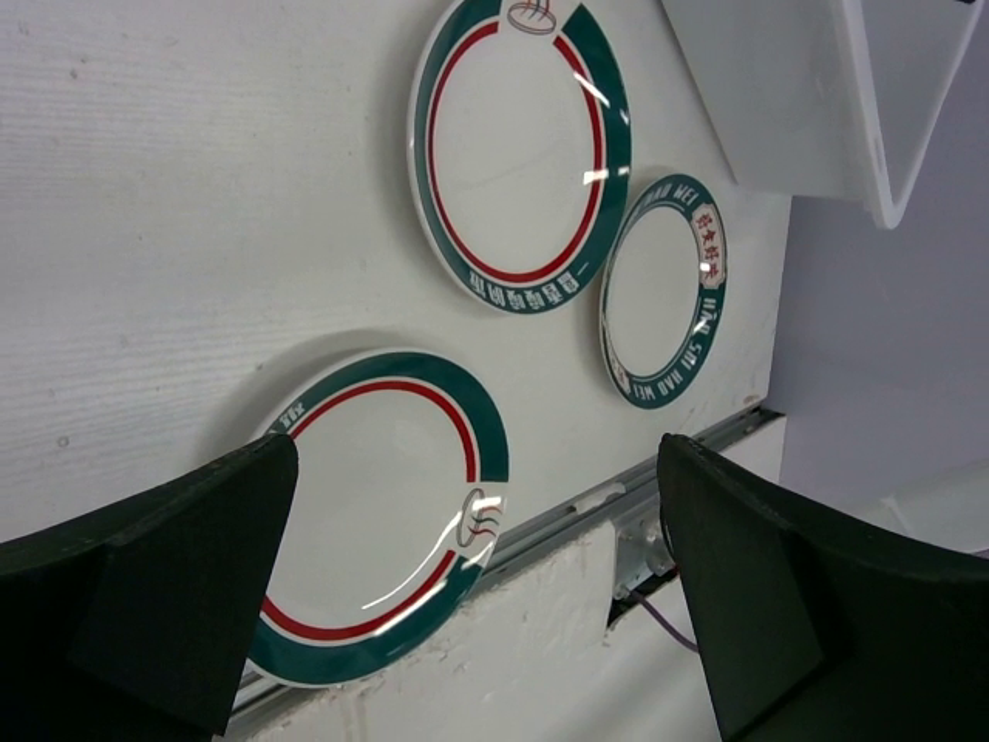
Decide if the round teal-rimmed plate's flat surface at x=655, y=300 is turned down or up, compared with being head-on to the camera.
Down

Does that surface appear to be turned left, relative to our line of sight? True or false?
False

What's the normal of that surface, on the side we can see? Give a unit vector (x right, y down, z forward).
[0.66, 0.17, -0.73]

